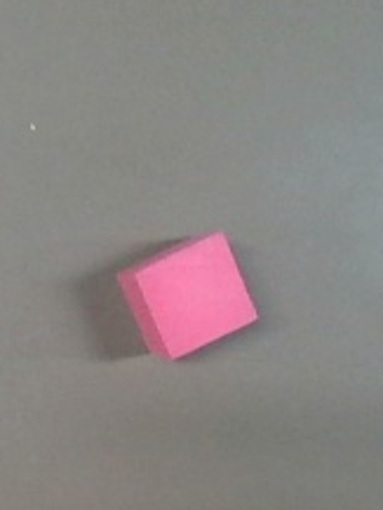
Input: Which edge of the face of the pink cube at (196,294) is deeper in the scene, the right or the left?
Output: right
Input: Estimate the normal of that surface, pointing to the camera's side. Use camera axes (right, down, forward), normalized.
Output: (0.22, -0.05, -0.97)
